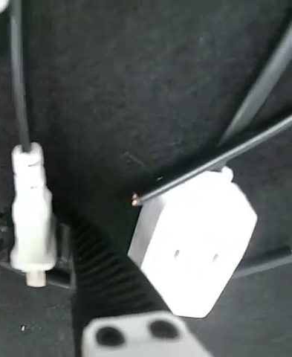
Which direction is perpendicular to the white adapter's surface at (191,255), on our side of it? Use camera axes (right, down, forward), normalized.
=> x=0.16, y=0.53, z=-0.84
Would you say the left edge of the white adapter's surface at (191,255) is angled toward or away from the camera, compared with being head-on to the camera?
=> toward
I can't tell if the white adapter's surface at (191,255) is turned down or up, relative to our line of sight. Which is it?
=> down
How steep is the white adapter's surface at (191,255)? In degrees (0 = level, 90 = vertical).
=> 4 degrees
